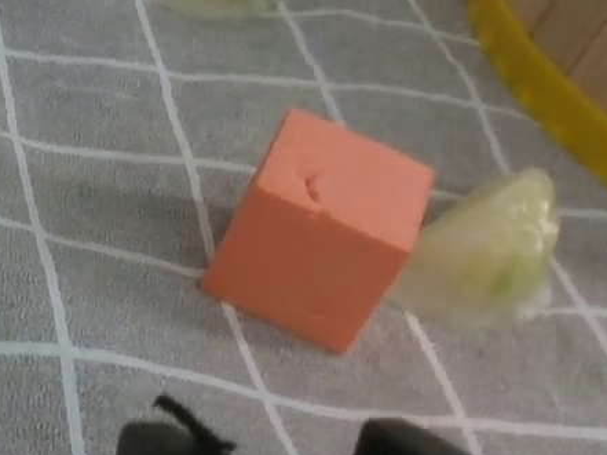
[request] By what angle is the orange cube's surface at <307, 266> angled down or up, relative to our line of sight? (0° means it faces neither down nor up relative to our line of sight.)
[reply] 34 degrees down
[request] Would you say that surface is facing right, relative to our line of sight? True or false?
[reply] false
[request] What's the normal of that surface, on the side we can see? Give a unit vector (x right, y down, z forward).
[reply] x=-0.15, y=0.53, z=-0.83
